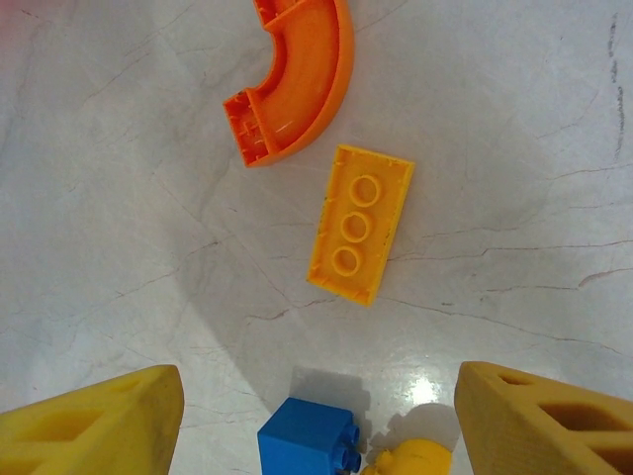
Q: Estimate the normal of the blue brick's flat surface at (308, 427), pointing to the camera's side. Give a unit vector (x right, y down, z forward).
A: (-0.08, -0.97, -0.21)
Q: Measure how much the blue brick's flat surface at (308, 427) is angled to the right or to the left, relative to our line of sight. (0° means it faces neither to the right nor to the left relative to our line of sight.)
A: Left by 8 deg.
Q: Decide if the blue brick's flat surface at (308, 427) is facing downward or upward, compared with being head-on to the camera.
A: Up.
